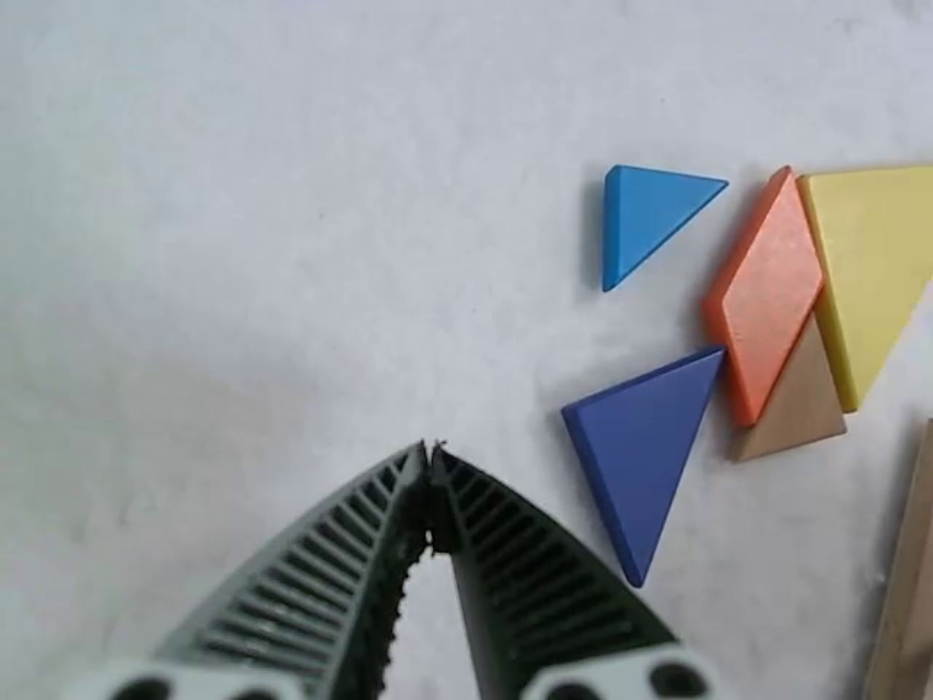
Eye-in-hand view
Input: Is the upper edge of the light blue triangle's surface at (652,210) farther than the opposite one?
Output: Yep.
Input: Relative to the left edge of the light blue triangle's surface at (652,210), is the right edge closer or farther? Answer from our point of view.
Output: Farther.
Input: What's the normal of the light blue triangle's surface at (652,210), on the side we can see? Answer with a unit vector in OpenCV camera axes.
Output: x=0.21, y=-0.11, z=-0.97
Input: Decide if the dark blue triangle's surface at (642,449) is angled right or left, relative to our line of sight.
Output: Right.
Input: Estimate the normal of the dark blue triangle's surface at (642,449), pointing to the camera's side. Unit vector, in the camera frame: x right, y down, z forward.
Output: x=0.21, y=-0.12, z=-0.97
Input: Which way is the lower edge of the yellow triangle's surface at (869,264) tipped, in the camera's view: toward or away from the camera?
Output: Toward.
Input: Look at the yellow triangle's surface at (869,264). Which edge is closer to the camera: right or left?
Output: Left.
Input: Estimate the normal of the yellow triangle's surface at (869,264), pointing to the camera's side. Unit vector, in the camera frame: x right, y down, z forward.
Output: x=0.20, y=-0.12, z=-0.97
